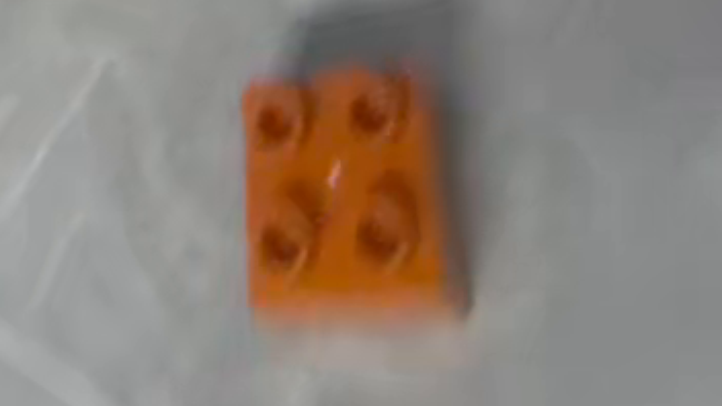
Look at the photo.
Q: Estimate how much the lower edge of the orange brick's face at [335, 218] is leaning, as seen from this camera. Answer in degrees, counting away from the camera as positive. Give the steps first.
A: Normal (right, down, forward): [-0.25, -0.22, -0.94]
Result: -13
